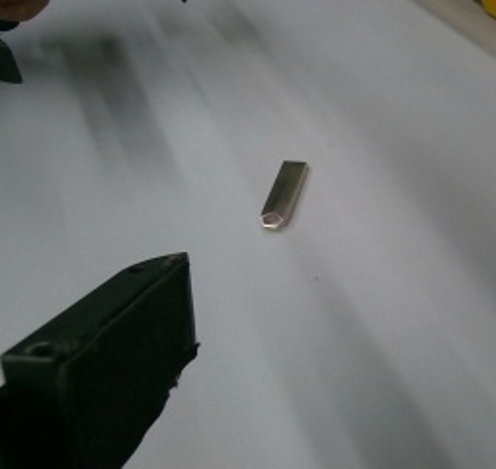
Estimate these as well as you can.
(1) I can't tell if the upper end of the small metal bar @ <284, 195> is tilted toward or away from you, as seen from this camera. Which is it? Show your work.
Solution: Ends: upper <298, 160>; lower <269, 229>
Axis, lower to upper (right, down, forward): (0.35, -0.83, 0.43)
Result: Away.
